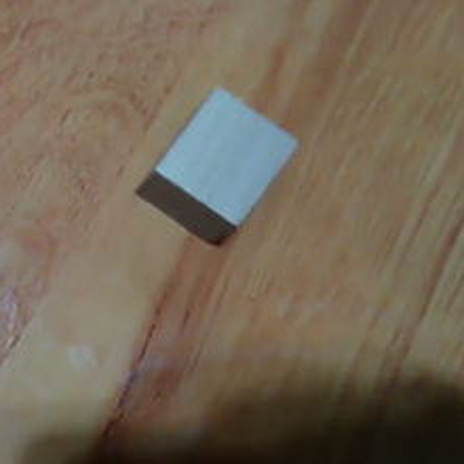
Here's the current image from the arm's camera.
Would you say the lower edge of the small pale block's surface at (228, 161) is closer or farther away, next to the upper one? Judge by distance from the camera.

closer

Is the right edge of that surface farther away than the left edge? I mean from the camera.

yes

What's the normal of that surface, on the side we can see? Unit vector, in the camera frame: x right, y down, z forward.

[0.30, -0.14, -0.95]

